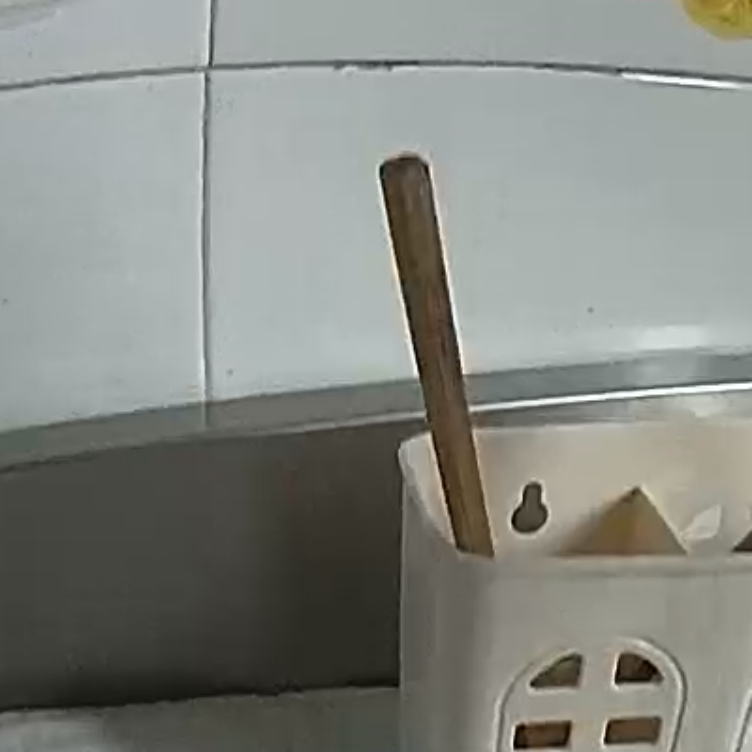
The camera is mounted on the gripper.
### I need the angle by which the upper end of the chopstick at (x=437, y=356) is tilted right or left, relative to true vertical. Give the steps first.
Ends: upper (x=402, y=154); lower (x=476, y=558)
Axis, lower to upper (right, down, forward): (-0.18, -0.72, -0.66)
Up: (0.03, -0.92, -0.40)
Result: 11 degrees left

